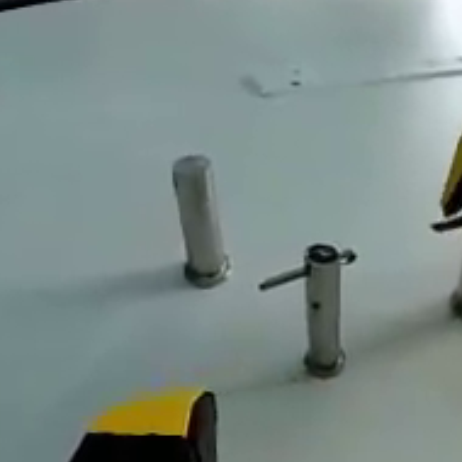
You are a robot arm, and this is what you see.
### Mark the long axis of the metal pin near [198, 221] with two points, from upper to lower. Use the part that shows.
[188, 156] and [211, 286]

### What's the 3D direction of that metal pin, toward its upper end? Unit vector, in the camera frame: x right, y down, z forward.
[-0.11, -0.81, -0.58]

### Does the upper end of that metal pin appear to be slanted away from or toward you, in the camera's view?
Toward.

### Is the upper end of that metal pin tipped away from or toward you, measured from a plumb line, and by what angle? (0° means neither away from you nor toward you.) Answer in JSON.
{"direction": "away", "degrees": 2}

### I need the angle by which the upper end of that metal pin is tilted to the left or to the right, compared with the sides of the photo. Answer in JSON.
{"direction": "left", "degrees": 10}

